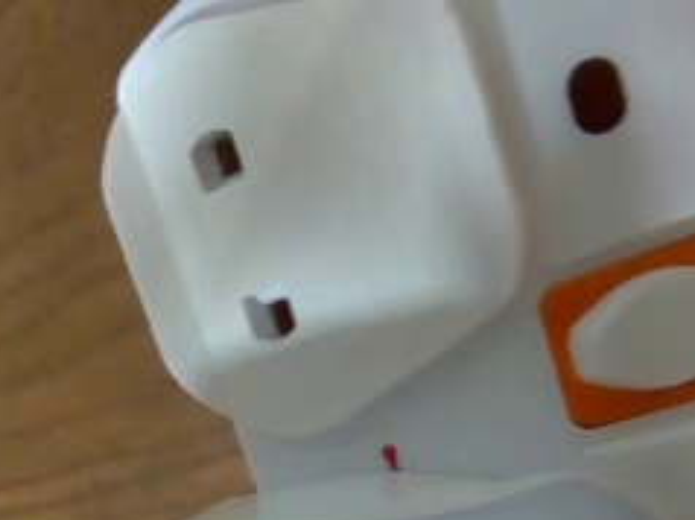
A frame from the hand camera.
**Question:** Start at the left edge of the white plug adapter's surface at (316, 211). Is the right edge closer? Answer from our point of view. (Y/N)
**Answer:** Y

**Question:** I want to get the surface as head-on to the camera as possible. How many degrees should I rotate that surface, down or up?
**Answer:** turn it 6 degrees up

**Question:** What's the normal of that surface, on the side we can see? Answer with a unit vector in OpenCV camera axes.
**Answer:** x=-0.47, y=0.13, z=-0.87

